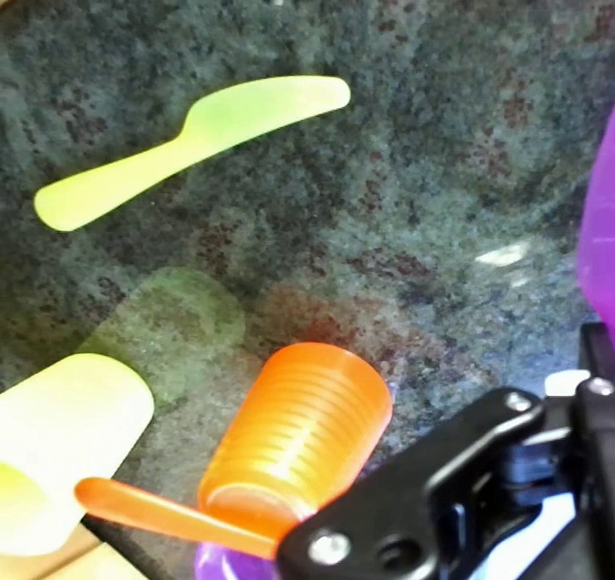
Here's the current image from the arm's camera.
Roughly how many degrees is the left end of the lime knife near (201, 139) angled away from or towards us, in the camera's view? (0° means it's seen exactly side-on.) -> Away from us by 37 deg
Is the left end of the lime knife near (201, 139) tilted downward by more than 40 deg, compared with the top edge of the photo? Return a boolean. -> False
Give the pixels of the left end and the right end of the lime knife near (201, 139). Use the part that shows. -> (40, 219) and (339, 70)
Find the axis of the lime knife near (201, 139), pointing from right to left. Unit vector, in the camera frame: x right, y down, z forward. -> (-0.77, 0.32, 0.55)
